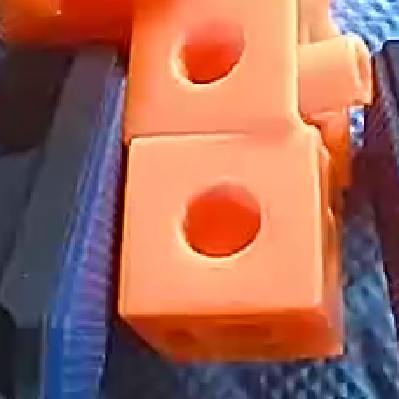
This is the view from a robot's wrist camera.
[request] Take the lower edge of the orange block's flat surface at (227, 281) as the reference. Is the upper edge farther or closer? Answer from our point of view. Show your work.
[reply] Normal (right, down, forward): (-0.10, -0.38, -0.92)
Result: Farther.
